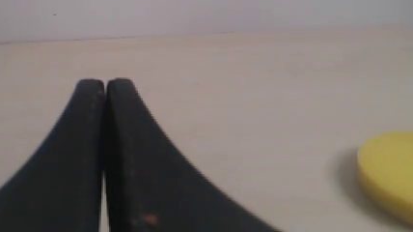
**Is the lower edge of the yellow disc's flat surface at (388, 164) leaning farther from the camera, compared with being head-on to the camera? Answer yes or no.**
no

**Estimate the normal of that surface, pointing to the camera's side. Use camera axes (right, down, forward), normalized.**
(0.01, -0.84, -0.55)

